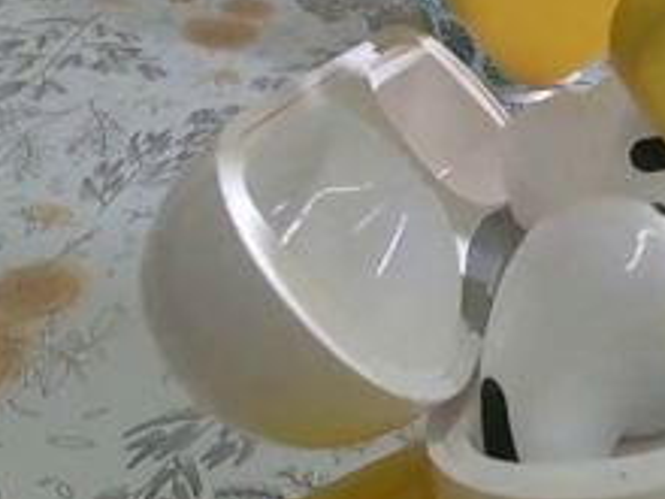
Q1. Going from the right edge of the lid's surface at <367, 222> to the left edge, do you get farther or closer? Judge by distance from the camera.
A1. closer

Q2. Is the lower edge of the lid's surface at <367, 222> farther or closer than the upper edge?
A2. closer

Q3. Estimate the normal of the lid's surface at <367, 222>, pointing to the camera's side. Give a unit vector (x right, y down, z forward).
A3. (0.61, -0.55, -0.57)

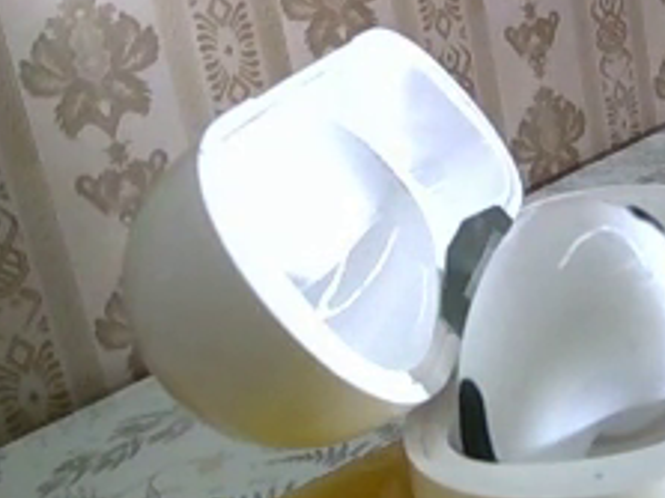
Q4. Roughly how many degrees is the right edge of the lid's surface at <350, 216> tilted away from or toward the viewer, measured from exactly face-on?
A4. away by 39 deg

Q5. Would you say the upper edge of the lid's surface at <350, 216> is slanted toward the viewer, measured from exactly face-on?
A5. nope

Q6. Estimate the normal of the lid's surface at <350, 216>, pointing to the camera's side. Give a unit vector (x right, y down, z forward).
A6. (0.59, -0.30, -0.75)

